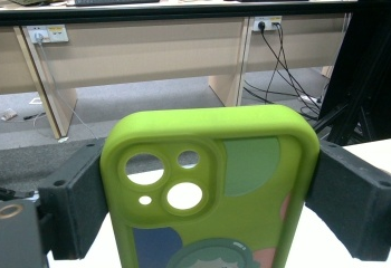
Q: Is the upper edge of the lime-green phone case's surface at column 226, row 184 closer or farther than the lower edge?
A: closer
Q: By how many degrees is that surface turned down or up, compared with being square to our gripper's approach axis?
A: down by 5°
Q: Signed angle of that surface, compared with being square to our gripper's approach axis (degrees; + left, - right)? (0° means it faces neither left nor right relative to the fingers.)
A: -5
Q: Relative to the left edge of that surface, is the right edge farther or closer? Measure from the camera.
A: farther
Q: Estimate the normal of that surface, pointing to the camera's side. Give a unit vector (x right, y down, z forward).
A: [0.11, 0.39, -0.91]
